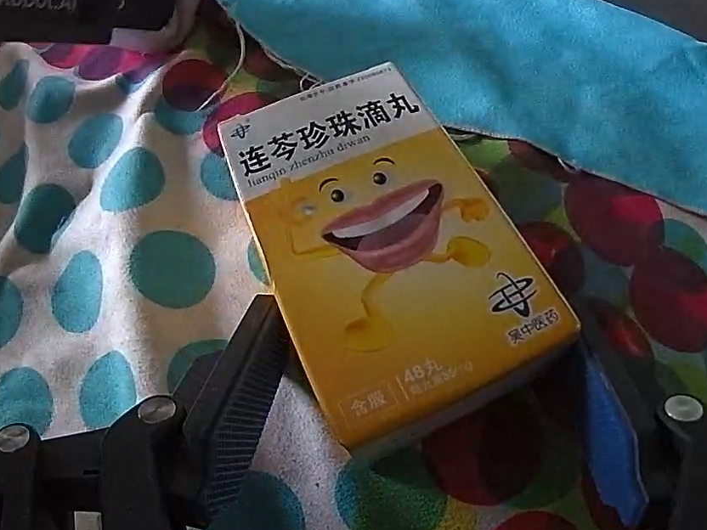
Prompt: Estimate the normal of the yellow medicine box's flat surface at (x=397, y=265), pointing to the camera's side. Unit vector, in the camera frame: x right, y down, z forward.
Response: [-0.11, -0.45, -0.89]

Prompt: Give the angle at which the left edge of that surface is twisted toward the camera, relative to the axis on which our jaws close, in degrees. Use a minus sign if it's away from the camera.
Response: -1

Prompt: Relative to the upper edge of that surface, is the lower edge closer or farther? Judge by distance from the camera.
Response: closer

